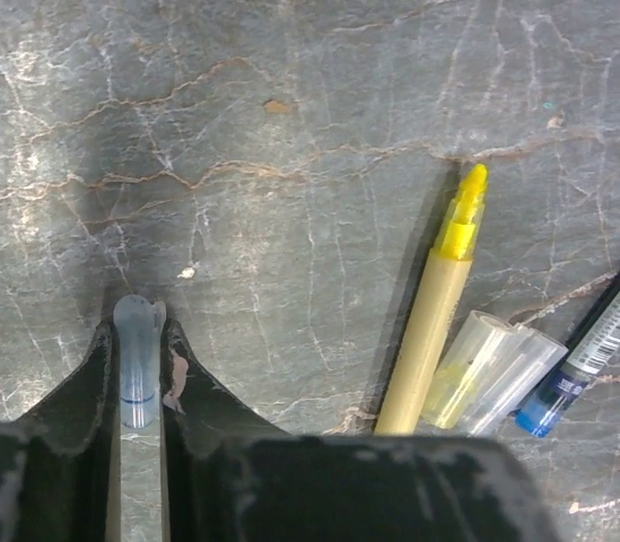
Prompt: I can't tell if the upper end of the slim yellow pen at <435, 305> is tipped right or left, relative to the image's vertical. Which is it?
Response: Right.

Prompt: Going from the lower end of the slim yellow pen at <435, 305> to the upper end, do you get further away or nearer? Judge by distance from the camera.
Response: Nearer.

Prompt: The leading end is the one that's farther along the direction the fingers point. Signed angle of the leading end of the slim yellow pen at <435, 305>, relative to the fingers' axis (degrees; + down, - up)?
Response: -62

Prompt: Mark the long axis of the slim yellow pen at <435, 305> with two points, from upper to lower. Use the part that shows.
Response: <480, 164> and <391, 440>

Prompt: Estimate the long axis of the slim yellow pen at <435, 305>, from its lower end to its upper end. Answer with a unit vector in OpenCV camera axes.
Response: x=0.18, y=-0.92, z=-0.34

